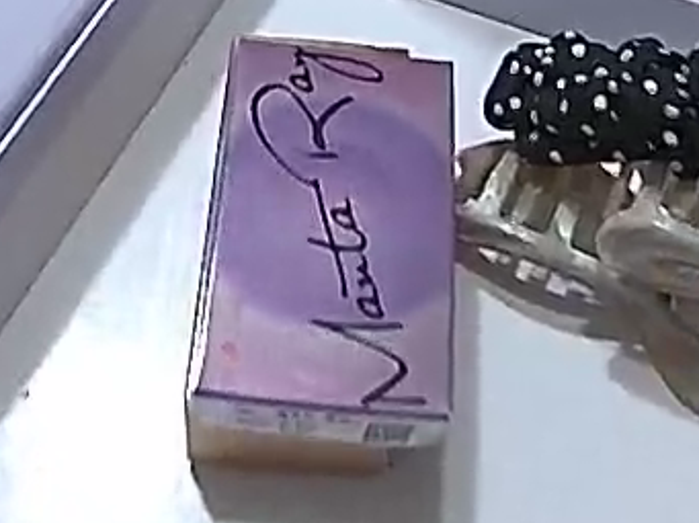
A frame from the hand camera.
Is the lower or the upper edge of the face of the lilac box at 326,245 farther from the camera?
Upper.

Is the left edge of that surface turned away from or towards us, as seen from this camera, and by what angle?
Towards by 9°.

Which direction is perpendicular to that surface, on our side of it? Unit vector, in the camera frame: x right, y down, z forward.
x=0.16, y=-0.48, z=-0.86

